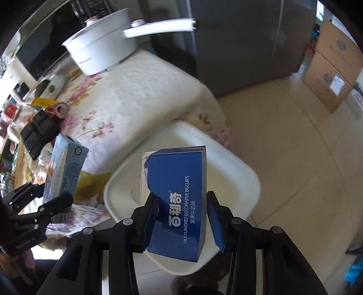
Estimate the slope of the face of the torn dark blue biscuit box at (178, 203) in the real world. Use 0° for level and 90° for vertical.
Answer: 14°
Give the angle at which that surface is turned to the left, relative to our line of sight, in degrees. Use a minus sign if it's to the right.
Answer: 21
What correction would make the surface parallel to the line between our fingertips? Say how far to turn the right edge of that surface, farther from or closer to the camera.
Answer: Turn it farther from the camera by 20°
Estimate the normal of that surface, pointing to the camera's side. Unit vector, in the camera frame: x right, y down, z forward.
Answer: x=-0.34, y=-0.27, z=-0.90
